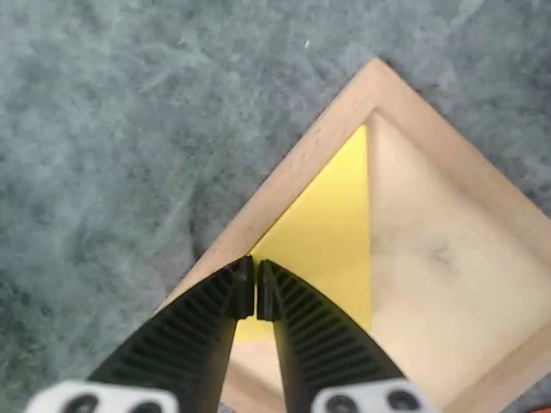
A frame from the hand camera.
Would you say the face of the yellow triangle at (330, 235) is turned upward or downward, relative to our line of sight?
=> Downward
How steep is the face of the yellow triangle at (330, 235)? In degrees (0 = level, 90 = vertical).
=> 2°
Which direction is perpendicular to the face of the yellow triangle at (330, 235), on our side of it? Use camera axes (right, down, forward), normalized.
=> x=-0.01, y=0.32, z=-0.95
